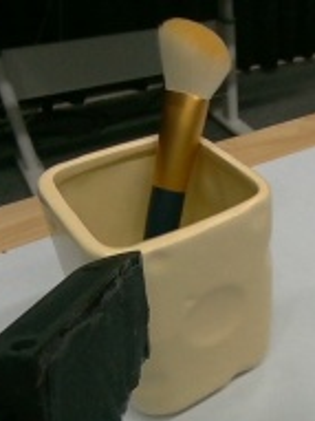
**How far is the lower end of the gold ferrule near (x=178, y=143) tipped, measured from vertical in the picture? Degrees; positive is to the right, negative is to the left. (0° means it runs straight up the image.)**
-11

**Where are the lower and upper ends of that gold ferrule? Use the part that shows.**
(x=169, y=190) and (x=187, y=94)

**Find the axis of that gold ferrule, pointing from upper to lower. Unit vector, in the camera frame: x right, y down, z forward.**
[-0.18, 0.97, 0.18]

